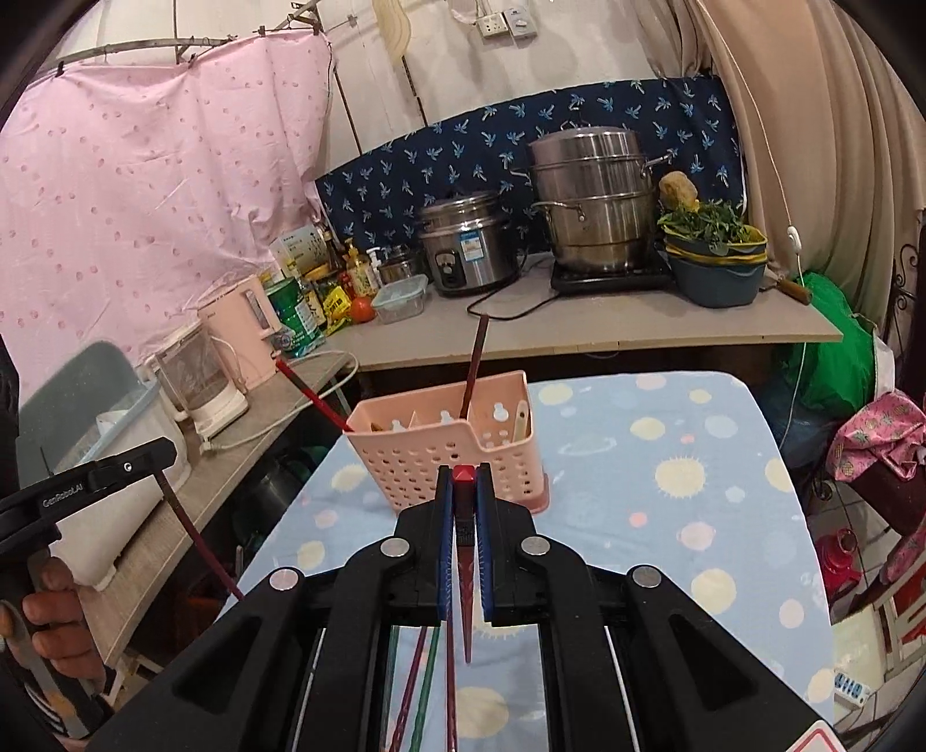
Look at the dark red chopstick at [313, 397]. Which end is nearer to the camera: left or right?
The left end
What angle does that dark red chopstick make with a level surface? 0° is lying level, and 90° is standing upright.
74°
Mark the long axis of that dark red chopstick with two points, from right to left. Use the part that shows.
[351, 433] and [276, 359]
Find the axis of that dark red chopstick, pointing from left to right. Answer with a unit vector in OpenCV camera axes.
(0.48, 0.67, 0.57)
